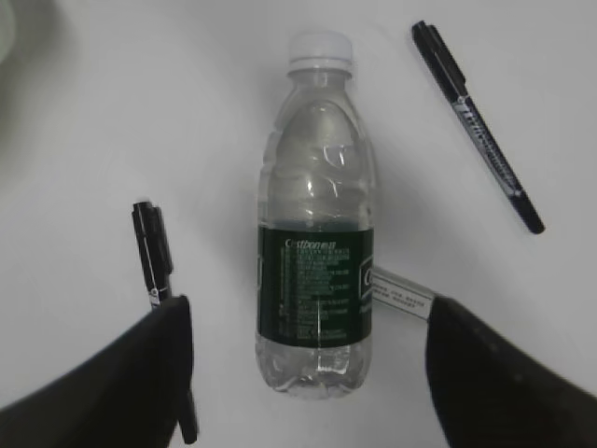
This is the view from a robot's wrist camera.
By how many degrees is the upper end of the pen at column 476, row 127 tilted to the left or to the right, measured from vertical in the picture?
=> left by 30 degrees
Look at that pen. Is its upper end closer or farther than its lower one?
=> closer
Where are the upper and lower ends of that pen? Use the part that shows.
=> column 416, row 23 and column 538, row 233
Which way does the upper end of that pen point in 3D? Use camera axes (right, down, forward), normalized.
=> (-0.53, -0.84, -0.11)
